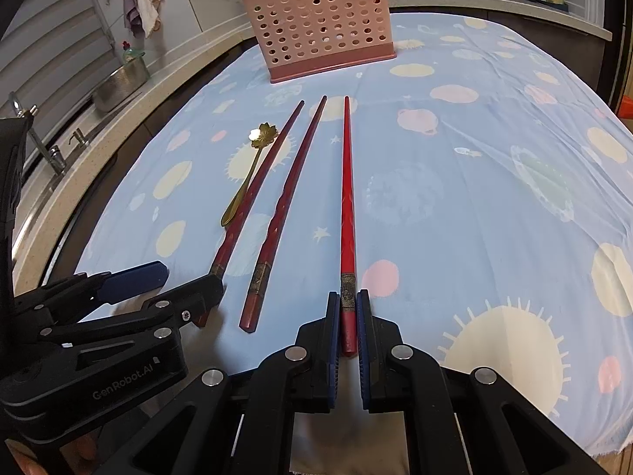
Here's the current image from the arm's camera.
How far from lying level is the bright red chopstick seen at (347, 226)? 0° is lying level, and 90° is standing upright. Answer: 2°
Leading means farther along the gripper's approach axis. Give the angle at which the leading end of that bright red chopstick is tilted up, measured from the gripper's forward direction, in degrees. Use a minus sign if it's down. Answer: 37
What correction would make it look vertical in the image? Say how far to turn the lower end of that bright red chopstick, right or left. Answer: turn it left by 1°
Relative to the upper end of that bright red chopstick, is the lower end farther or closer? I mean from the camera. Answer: closer
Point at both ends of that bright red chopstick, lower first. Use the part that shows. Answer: (349, 357) and (346, 96)
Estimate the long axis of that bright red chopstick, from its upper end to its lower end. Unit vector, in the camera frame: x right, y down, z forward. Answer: [-0.06, 0.79, -0.60]
